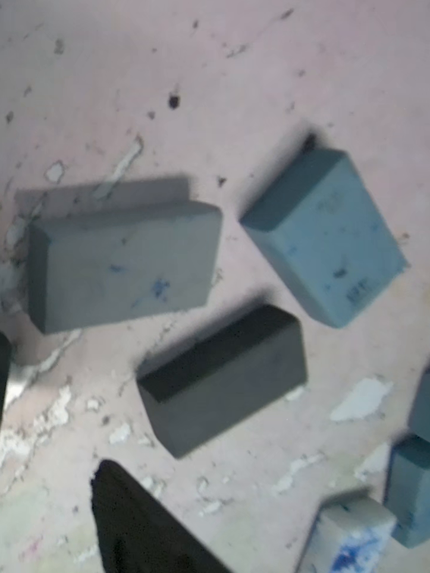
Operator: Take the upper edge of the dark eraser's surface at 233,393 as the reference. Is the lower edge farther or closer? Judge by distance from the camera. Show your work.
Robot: Normal (right, down, forward): [0.68, 0.37, -0.63]
Result: farther
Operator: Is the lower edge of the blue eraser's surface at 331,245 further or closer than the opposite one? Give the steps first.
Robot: Normal (right, down, forward): [0.66, 0.41, -0.63]
Result: further
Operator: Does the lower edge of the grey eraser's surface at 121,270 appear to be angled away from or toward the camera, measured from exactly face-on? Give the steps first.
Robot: Normal (right, down, forward): [0.68, 0.42, -0.60]
Result: away
